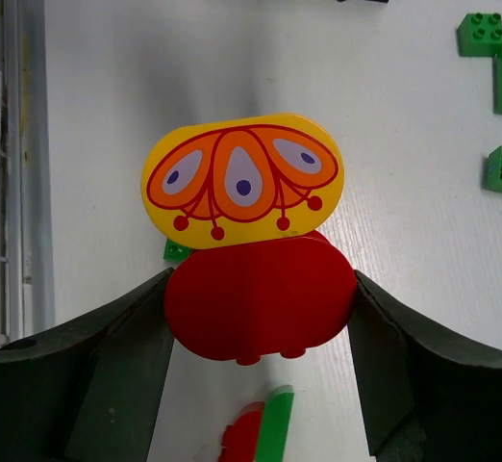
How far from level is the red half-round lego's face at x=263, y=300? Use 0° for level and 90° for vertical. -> 24 degrees
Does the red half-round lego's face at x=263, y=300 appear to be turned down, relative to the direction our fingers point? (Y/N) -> N
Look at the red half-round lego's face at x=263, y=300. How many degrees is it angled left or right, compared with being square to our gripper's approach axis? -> right by 5 degrees
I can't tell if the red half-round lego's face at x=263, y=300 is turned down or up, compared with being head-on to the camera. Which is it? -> down
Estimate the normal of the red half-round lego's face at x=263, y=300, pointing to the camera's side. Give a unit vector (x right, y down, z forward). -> x=-0.01, y=0.19, z=-0.98
